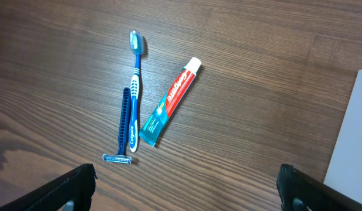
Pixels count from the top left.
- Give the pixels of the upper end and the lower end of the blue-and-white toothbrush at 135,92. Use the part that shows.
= 139,31 and 131,151
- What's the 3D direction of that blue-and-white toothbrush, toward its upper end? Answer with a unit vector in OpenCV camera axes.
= x=0.02, y=-0.99, z=0.15
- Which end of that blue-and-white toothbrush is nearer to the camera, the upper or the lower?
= the lower end
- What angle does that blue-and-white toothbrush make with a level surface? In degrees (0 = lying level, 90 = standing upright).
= 0 deg
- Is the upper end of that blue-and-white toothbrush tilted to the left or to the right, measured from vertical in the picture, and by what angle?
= to the right by 3 deg
